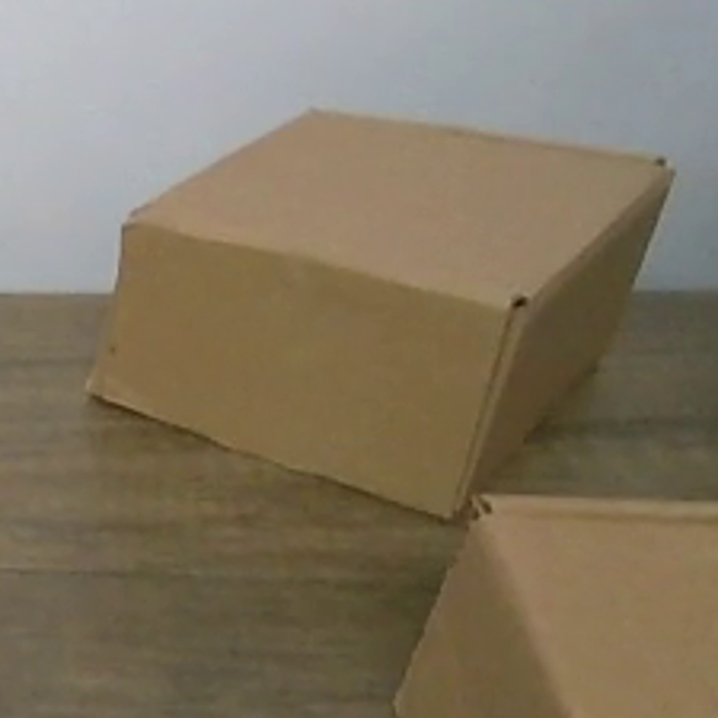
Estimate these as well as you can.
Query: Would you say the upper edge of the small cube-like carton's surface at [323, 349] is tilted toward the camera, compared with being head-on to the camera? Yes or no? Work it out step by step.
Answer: Normal (right, down, forward): [-0.38, 0.38, -0.84]
Result: Yes.
